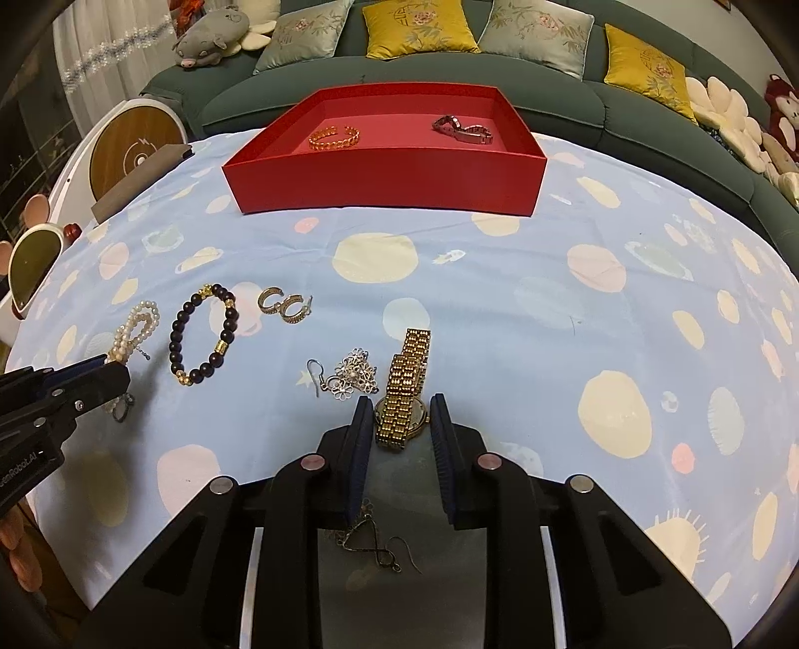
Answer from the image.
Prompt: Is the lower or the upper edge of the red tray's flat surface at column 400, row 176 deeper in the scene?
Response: the lower edge

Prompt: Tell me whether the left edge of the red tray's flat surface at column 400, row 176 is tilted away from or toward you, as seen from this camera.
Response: away from me

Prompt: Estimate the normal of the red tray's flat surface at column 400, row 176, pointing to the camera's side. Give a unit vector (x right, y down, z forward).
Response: x=-0.12, y=0.85, z=-0.51

